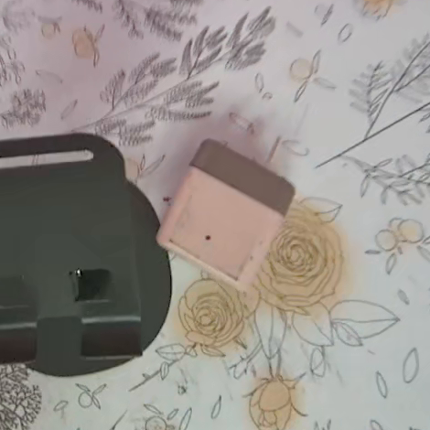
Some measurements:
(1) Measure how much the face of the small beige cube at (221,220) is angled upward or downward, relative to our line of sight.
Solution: up by 3°
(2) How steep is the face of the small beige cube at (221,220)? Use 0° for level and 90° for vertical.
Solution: 4°
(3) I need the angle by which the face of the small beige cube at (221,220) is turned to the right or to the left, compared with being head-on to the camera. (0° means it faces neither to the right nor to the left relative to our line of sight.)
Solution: right by 3°
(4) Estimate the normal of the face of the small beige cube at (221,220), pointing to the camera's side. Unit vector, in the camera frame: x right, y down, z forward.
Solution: x=0.04, y=-0.06, z=-1.00
